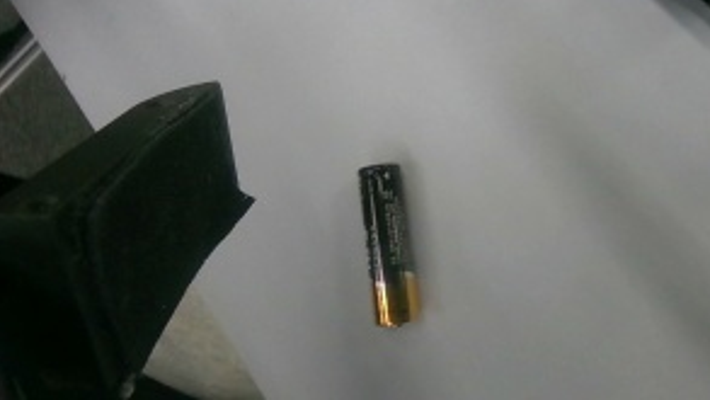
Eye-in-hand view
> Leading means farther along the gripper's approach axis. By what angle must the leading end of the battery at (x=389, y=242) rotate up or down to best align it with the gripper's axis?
Turn it down by 63 degrees.
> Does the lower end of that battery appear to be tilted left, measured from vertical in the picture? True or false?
False.
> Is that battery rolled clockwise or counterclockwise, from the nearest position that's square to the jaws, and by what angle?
Counterclockwise by 11 degrees.
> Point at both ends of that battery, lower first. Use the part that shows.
(x=401, y=325) and (x=377, y=164)
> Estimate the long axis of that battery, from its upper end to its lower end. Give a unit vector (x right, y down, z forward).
[0.15, 0.99, -0.01]
